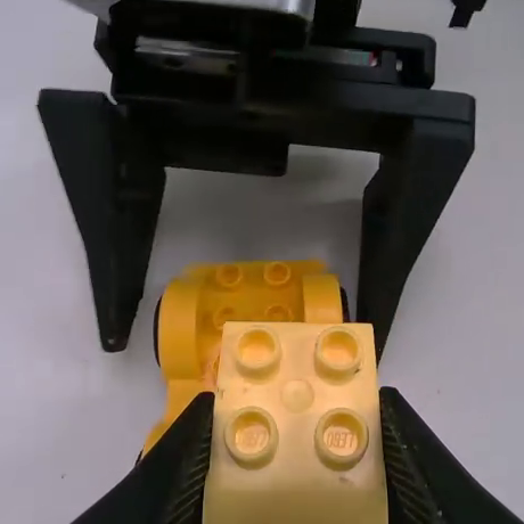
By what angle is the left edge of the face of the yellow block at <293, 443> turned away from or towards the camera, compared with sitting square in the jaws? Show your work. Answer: Normal (right, down, forward): x=-0.07, y=-0.55, z=-0.83
Line between the fingertips: x=1.00, y=-0.01, z=-0.09
Result: 0°
